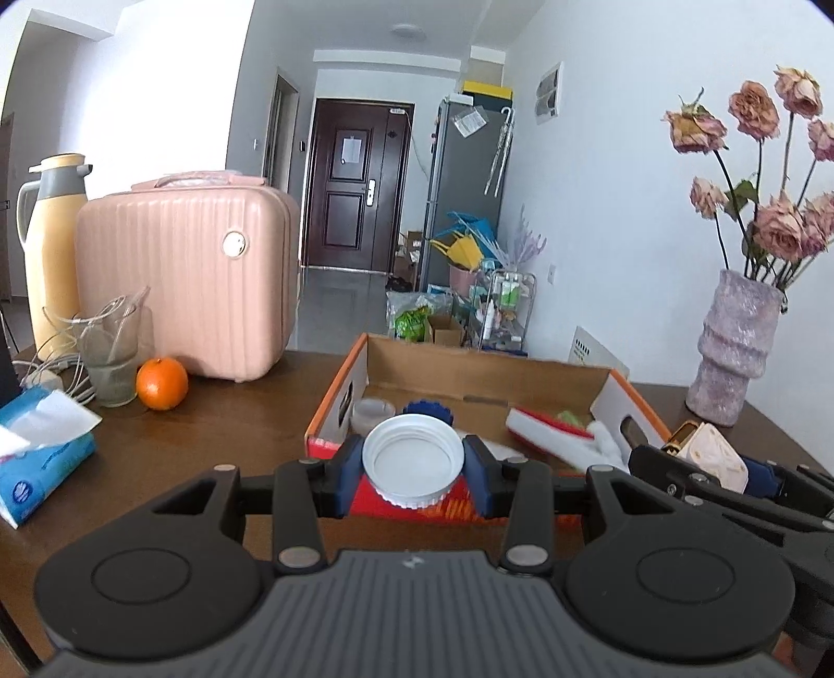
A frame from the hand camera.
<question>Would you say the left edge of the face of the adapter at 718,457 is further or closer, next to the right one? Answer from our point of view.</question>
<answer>Closer</answer>
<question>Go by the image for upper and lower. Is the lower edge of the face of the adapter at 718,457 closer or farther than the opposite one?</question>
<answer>Closer</answer>
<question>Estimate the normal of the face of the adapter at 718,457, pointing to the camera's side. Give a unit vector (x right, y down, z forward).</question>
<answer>[0.21, -0.75, -0.63]</answer>
